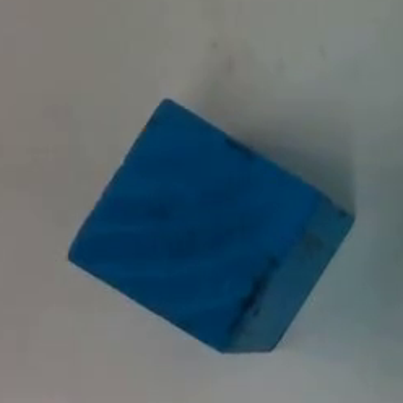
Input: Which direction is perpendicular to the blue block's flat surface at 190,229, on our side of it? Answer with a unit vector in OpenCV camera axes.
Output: (-0.31, -0.16, -0.94)
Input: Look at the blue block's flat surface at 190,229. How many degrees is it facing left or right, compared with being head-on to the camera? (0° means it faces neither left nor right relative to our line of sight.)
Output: Left by 19 degrees
